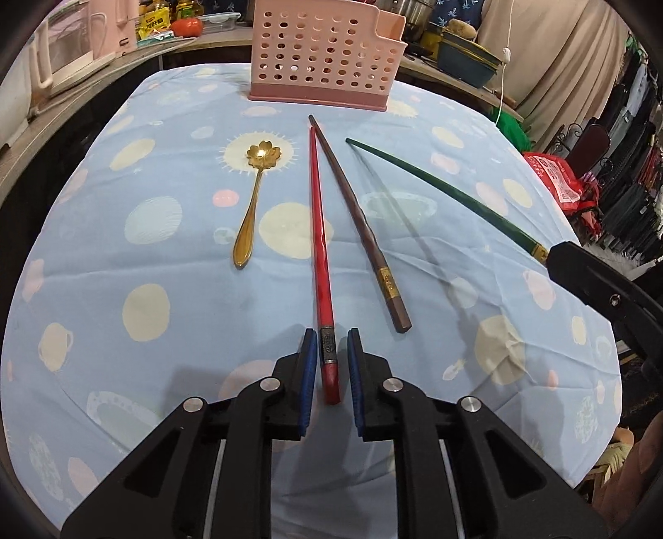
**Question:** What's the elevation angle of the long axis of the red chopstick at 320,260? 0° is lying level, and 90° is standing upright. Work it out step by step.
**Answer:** Ends: upper 310,116; lower 333,405
Axis, lower to upper (right, down, forward): (-0.09, -0.86, 0.51)
Up: (0.17, -0.50, -0.85)
Result: 1°

